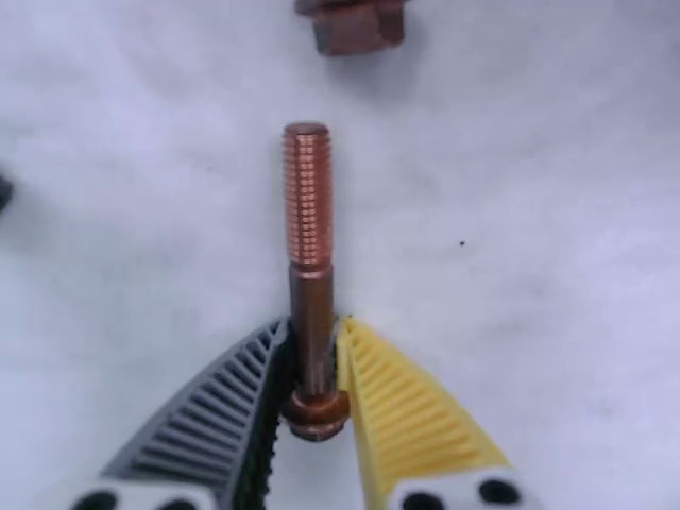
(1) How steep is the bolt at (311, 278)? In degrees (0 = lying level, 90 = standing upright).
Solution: 6 deg
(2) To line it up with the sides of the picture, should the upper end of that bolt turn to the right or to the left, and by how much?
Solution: turn it to the right by 2 deg
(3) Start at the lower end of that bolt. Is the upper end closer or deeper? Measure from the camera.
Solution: closer
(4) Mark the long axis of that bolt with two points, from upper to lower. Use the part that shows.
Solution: (306, 122) and (317, 441)
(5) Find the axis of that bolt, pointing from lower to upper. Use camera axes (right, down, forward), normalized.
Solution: (-0.01, -0.94, -0.34)
